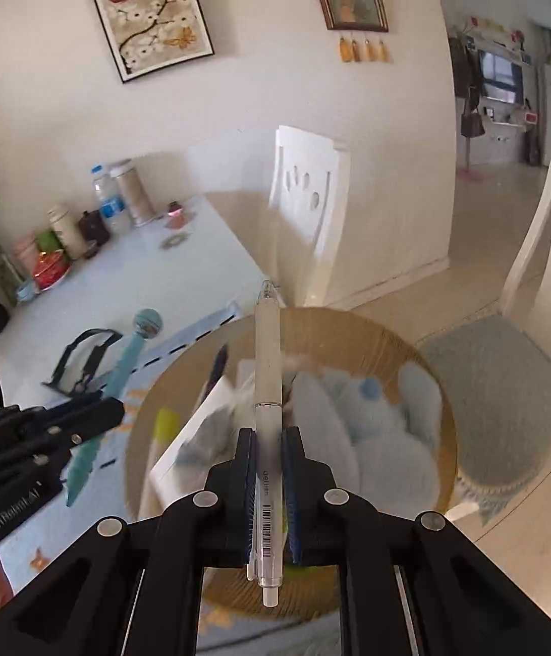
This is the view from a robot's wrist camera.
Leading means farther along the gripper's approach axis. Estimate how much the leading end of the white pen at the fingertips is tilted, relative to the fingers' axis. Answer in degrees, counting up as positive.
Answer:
56
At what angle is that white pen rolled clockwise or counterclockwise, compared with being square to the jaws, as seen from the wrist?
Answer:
0 deg
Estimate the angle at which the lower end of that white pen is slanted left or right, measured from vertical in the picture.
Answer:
0 deg
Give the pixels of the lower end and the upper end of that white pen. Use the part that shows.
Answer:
x=268, y=606 and x=268, y=280
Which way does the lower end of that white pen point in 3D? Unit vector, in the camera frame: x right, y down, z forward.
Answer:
x=0.01, y=0.91, z=-0.42
